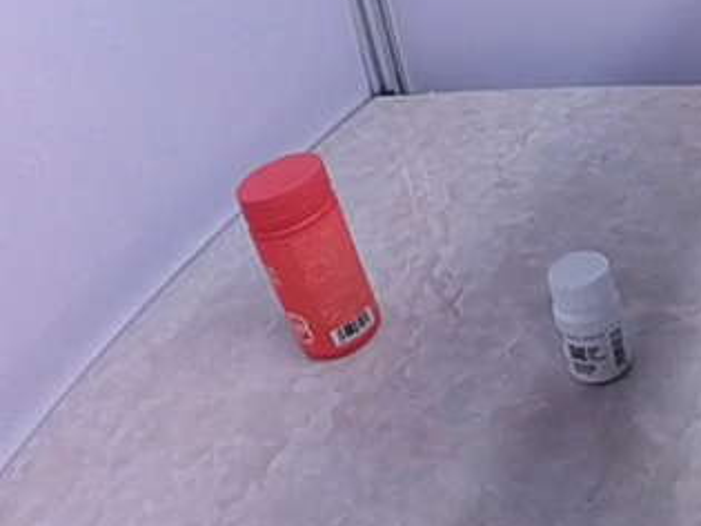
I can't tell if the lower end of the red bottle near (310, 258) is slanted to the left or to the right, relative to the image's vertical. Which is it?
right
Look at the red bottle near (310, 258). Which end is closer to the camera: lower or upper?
upper
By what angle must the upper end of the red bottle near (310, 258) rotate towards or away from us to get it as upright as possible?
turn it 2 degrees towards us
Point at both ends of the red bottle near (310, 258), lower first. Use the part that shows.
(351, 352) and (272, 162)
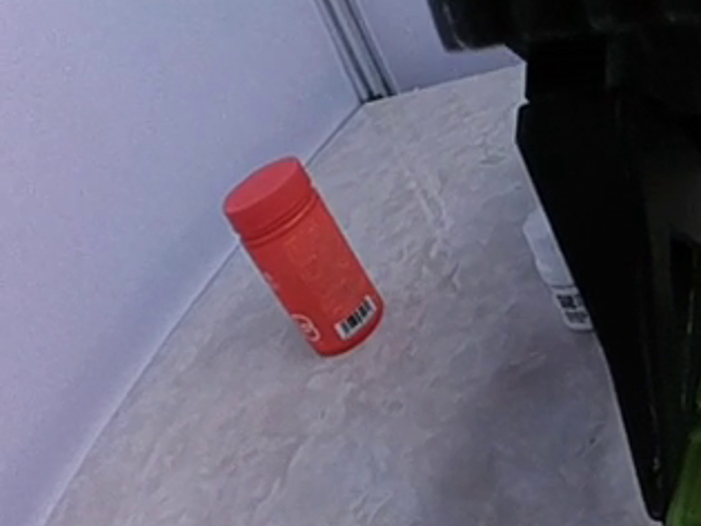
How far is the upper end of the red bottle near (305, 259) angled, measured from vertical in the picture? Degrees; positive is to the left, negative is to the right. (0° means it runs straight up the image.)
33
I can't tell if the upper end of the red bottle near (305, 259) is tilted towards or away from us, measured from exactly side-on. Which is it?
towards
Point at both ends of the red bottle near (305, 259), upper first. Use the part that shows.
(252, 174) and (361, 341)
